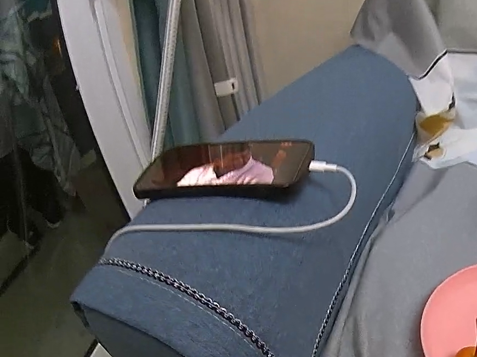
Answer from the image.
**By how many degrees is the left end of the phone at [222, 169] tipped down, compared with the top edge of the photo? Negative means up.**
3

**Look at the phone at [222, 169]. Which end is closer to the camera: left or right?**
Right.

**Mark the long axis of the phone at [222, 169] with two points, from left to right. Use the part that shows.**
[133, 177] and [313, 168]

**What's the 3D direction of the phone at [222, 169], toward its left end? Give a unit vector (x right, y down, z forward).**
x=-0.93, y=0.00, z=0.36

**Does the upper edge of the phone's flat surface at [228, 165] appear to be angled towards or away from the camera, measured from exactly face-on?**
Away.

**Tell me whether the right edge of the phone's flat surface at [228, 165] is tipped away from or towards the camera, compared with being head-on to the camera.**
Towards.

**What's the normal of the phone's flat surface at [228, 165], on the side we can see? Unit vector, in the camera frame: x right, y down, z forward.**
x=-0.20, y=-0.83, z=-0.53

